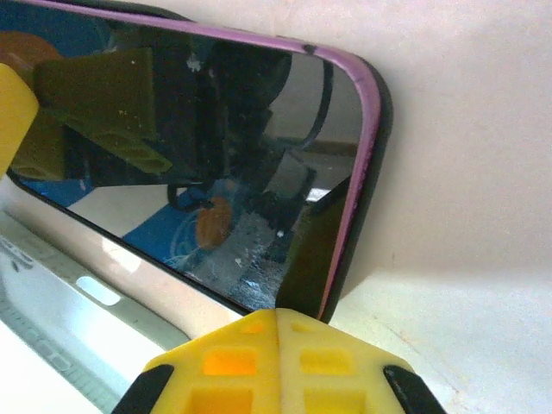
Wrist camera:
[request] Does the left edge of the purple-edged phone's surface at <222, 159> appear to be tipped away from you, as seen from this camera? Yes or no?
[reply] Yes.
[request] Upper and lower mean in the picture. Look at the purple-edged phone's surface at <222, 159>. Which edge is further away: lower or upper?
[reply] The lower edge.
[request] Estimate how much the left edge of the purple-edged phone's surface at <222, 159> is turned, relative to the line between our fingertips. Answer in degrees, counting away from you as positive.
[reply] 27
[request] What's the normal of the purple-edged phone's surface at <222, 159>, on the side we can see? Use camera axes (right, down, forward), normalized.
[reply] [-0.45, 0.34, -0.82]
